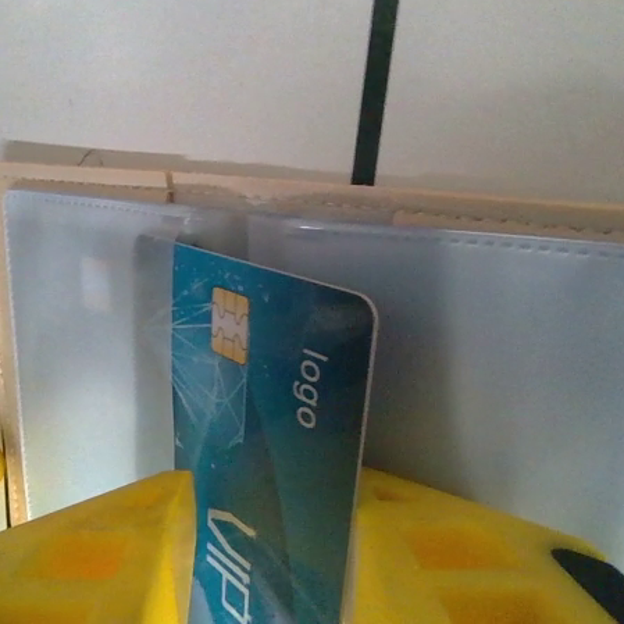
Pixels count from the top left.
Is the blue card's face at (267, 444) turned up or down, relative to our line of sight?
Down.
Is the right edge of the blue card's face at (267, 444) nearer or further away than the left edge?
Nearer.
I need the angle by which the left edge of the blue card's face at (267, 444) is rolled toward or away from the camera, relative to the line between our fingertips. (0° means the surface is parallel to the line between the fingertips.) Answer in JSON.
{"direction": "away", "degrees": 41}
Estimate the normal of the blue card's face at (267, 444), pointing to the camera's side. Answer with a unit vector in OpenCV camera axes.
(-0.58, 0.16, -0.80)
